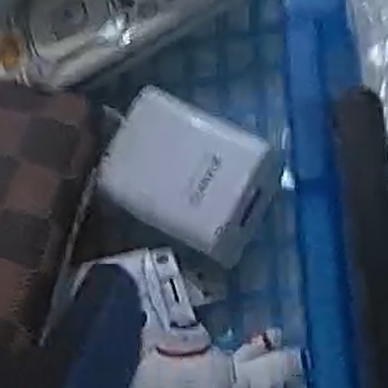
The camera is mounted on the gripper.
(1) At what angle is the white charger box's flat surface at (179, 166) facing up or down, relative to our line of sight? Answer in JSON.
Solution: {"direction": "up", "degrees": 19}
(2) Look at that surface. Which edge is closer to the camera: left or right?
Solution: Right.
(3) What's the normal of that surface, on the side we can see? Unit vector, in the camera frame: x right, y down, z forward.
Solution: [-0.24, -0.28, -0.93]
